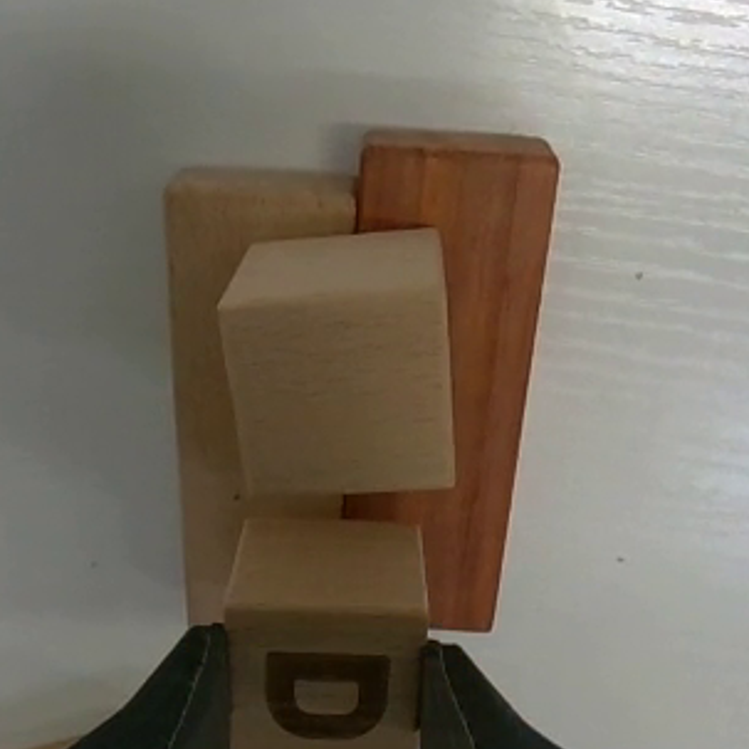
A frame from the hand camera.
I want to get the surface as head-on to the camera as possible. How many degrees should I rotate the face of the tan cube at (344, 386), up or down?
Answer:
Turn it 23 degrees up
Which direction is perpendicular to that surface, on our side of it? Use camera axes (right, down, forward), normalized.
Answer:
(0.03, 0.38, -0.92)
